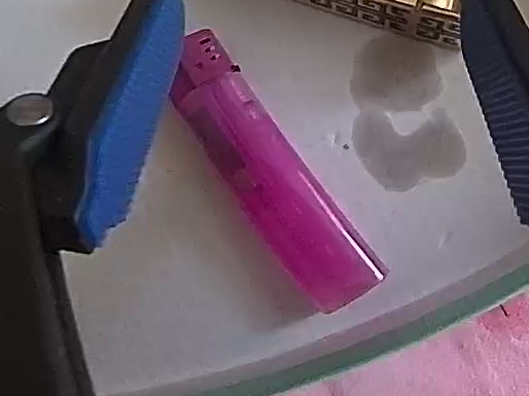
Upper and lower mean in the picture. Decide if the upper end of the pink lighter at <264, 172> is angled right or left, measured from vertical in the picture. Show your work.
Ends: upper <176, 42>; lower <360, 296>
Result: Left.
